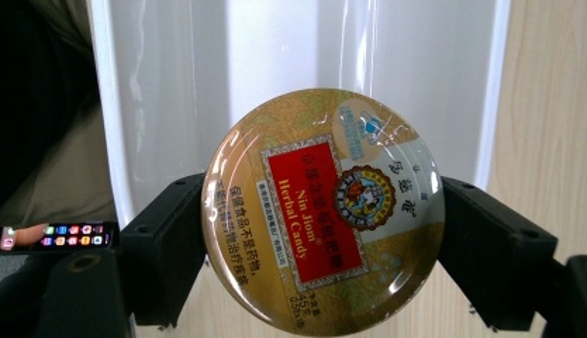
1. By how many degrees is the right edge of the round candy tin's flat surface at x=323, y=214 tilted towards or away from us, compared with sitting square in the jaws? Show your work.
Normal (right, down, forward): x=0.07, y=-0.05, z=-1.00
Line between the fingertips: x=1.00, y=0.01, z=0.02
Result: 3 deg away from us
